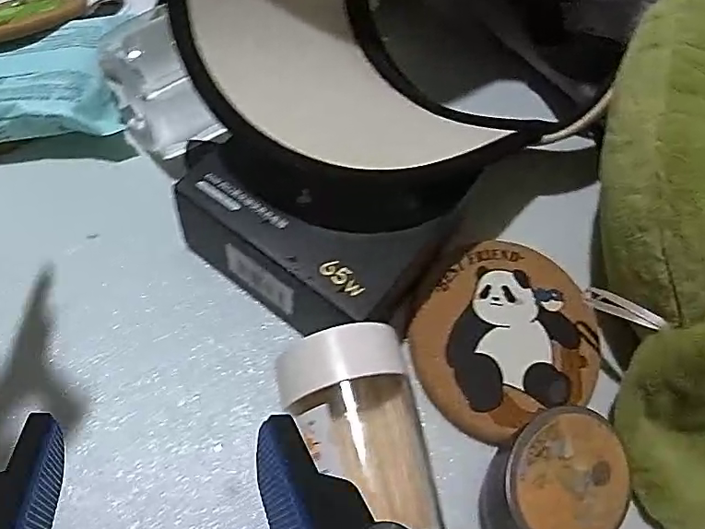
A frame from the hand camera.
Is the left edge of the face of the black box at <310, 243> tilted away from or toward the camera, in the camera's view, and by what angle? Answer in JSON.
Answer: {"direction": "toward", "degrees": 3}
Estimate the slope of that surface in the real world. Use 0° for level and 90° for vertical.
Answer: 0 degrees
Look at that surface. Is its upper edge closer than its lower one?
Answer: no
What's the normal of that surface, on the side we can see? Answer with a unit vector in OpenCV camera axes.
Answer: [0.11, -0.51, -0.85]
